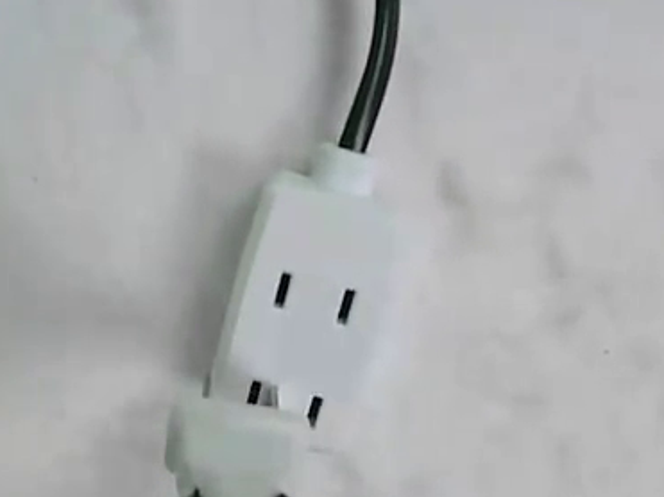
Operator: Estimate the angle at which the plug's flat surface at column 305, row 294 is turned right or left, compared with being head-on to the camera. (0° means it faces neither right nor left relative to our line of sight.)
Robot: Right by 1 degree.
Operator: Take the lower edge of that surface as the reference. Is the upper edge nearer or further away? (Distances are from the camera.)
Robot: Nearer.
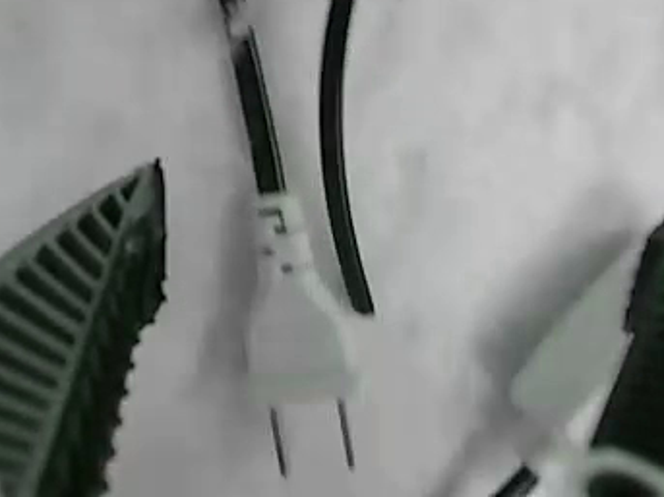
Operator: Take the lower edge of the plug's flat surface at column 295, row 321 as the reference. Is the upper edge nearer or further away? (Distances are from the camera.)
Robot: Nearer.
